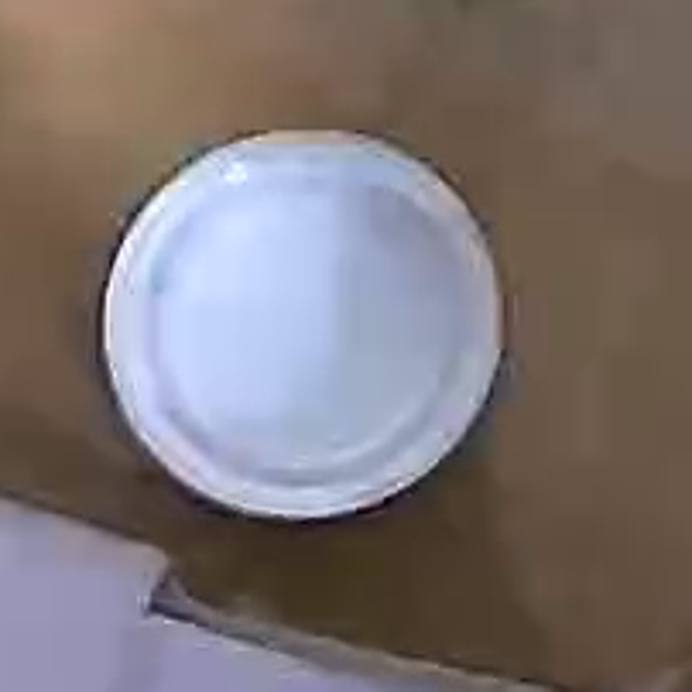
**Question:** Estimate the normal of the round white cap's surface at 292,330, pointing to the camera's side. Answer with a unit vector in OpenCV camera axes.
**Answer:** x=0.03, y=-0.05, z=-1.00

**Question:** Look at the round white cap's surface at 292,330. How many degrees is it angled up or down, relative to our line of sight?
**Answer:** Up by 3 degrees

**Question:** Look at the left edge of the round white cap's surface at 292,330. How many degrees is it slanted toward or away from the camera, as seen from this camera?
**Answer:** 0 degrees

